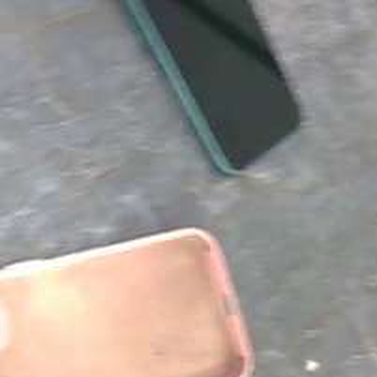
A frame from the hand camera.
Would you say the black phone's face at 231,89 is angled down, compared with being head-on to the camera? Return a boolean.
false
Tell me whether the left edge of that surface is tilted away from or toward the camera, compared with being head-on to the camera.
toward
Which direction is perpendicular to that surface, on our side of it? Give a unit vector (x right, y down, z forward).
(0.60, -0.26, -0.76)
